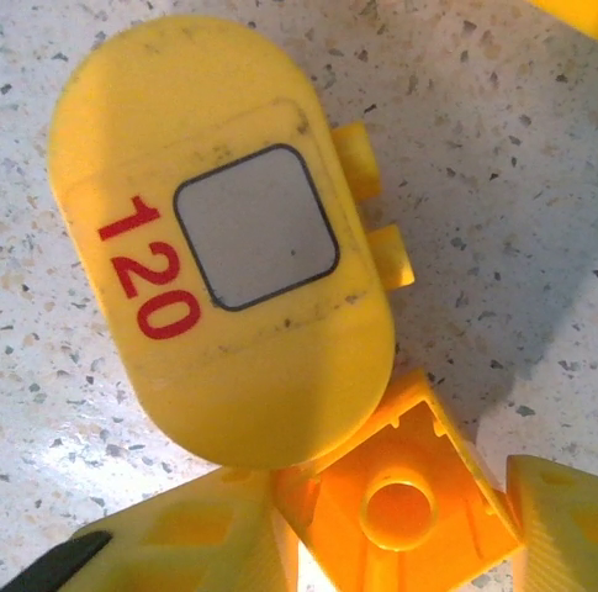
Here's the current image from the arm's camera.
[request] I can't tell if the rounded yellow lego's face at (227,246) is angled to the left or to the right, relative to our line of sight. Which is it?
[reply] left
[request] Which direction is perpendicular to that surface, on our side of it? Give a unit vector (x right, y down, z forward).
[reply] [-0.18, 0.10, -0.98]
